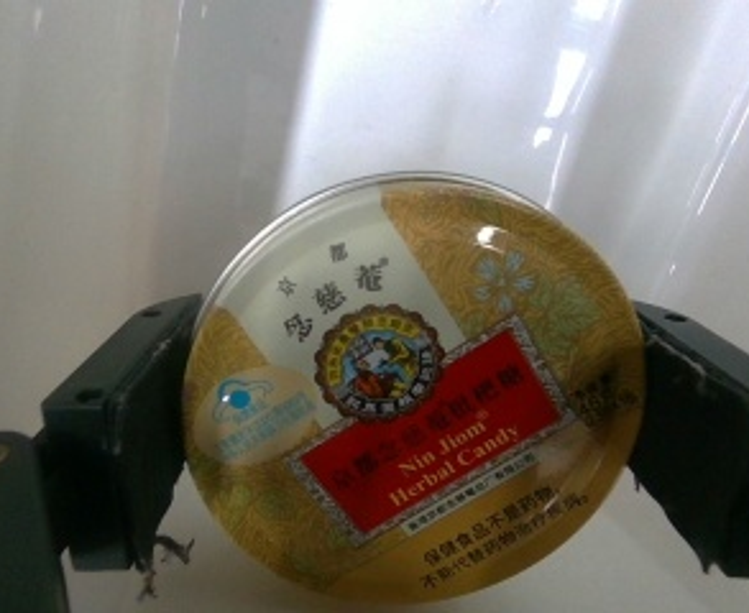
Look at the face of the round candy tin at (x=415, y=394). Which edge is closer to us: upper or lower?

The upper edge

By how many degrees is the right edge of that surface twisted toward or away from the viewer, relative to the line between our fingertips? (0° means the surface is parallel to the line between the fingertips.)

3 degrees away from the viewer

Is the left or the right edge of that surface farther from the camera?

The right edge

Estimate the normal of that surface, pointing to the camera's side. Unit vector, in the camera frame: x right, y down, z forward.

x=0.10, y=0.25, z=-0.96

